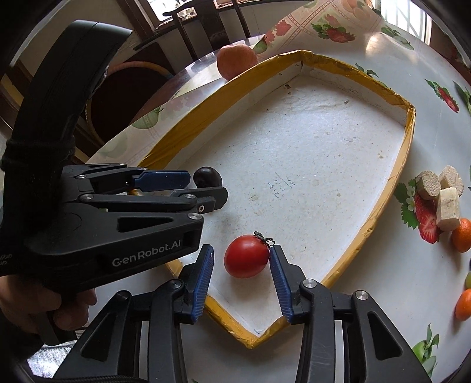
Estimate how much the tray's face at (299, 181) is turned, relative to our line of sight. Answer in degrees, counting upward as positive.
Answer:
29
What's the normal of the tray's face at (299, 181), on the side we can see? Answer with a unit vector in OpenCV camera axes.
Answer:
x=-0.27, y=-0.44, z=-0.86
